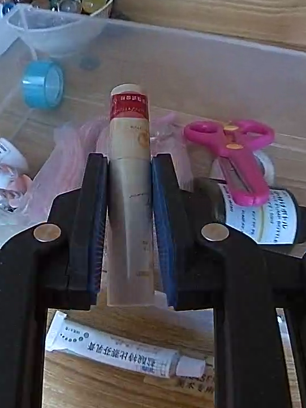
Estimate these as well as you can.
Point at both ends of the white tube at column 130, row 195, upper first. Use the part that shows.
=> column 130, row 84 and column 131, row 305
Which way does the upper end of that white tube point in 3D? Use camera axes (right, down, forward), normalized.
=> x=-0.03, y=-0.98, z=0.18
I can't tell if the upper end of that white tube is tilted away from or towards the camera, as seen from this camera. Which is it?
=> Away from the camera
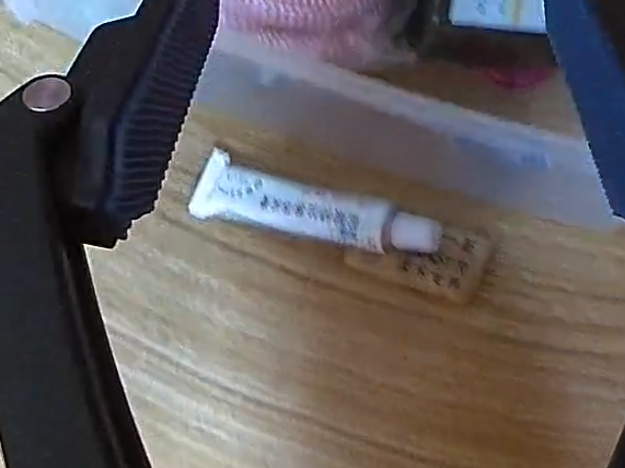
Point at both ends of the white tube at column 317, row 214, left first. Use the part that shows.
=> column 195, row 181 and column 441, row 237
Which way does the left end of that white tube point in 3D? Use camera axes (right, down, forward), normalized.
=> x=-0.83, y=-0.21, z=0.52
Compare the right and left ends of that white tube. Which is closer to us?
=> The right end
